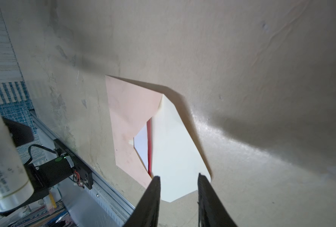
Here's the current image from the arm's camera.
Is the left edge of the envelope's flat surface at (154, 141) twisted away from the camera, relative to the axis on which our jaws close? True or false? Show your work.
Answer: Normal (right, down, forward): x=-0.58, y=0.32, z=-0.75
Line between the fingertips: x=1.00, y=0.00, z=-0.08
Result: True.
